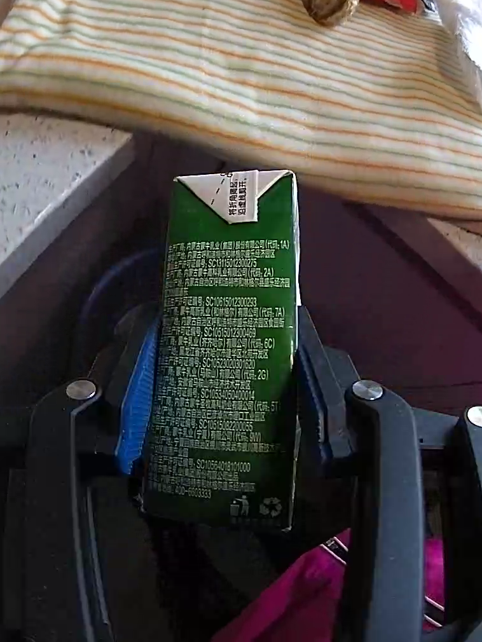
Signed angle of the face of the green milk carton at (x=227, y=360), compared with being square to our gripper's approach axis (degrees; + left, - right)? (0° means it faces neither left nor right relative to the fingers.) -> 16
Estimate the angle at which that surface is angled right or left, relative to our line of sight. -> Left by 11°
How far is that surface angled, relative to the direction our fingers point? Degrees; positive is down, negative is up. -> -40
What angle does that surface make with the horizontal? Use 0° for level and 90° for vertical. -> 25°
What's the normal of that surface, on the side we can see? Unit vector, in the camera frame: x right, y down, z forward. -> [-0.15, -0.17, -0.97]
